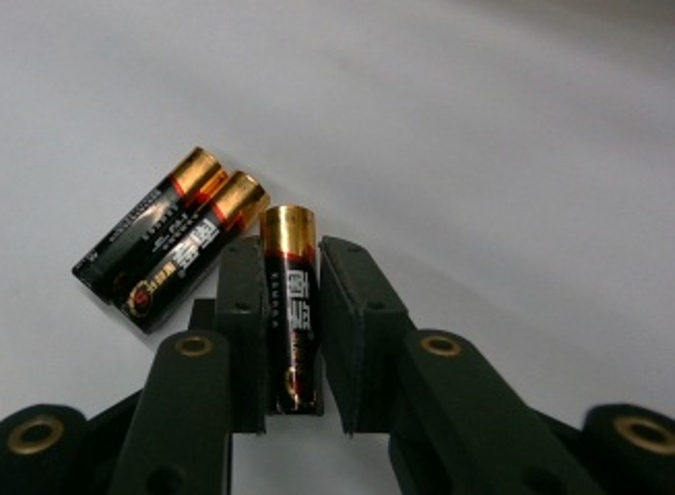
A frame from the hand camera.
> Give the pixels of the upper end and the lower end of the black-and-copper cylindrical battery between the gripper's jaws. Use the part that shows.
[289, 206] and [294, 413]
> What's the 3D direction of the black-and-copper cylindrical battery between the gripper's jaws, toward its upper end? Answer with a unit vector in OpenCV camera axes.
(-0.06, -0.93, 0.36)
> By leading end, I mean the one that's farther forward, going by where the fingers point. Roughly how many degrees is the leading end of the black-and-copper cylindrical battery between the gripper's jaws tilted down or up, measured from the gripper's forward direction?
Up by 51°.
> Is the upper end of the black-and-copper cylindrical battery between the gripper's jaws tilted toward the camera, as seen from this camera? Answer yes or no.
No.
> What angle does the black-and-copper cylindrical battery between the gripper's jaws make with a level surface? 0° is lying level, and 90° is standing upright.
4°.
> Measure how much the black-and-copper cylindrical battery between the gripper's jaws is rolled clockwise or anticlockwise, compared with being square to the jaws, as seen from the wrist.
0°.
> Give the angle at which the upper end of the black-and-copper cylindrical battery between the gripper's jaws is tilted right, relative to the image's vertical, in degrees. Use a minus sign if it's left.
-1
